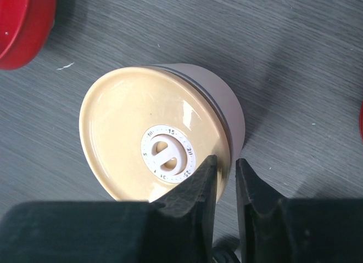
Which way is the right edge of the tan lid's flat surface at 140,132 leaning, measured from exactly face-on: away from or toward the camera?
Toward

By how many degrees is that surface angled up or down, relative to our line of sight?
21° down

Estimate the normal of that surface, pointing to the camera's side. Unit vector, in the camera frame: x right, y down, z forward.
(-0.43, 0.30, -0.85)

